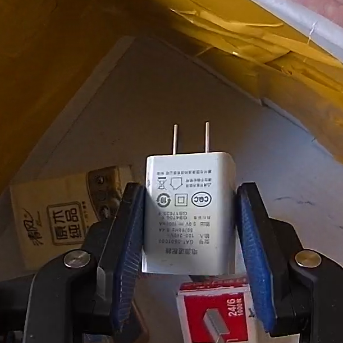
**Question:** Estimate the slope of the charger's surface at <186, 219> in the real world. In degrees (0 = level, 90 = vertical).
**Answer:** 12°.

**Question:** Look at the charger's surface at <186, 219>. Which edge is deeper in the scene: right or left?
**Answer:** Left.

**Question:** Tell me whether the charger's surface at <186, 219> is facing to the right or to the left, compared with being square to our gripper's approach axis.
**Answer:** Left.

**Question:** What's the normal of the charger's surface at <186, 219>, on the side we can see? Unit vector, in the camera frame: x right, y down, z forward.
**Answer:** (-0.32, -0.18, -0.93)

